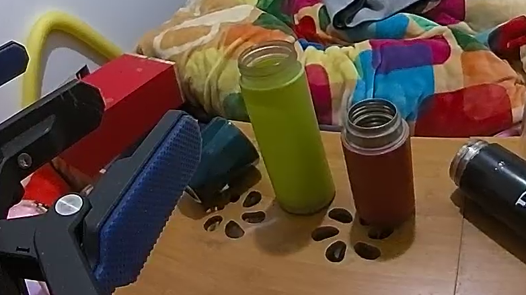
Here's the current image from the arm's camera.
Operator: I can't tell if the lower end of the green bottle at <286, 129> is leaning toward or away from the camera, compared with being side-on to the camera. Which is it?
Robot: Away from the camera.
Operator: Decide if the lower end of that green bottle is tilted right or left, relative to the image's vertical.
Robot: Right.
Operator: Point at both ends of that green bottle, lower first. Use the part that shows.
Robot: <309, 213> and <265, 43>
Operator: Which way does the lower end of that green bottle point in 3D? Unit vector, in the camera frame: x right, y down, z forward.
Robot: [0.23, 0.78, 0.58]
